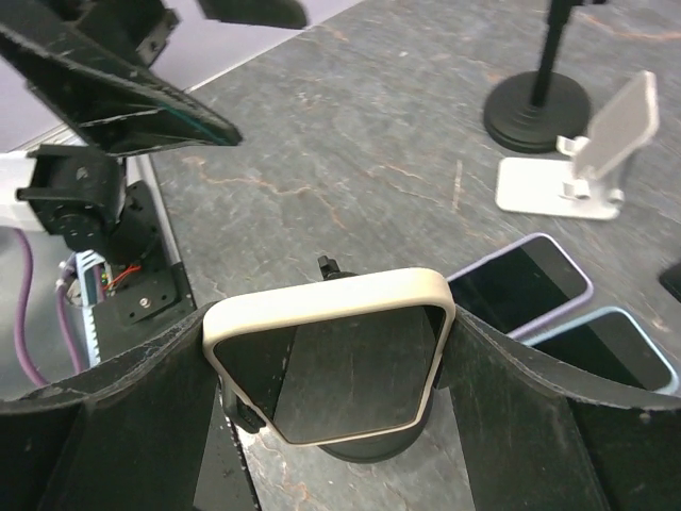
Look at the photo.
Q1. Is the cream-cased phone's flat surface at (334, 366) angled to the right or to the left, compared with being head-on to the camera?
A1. Right

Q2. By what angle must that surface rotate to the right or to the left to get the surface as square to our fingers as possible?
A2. Turn it 7° left

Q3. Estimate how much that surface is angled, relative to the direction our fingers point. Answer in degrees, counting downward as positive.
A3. 1

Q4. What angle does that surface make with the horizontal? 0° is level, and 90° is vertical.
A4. 80°

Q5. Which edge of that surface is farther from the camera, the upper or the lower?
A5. Lower

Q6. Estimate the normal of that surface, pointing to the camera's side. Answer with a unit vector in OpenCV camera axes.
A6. x=0.13, y=0.77, z=-0.63

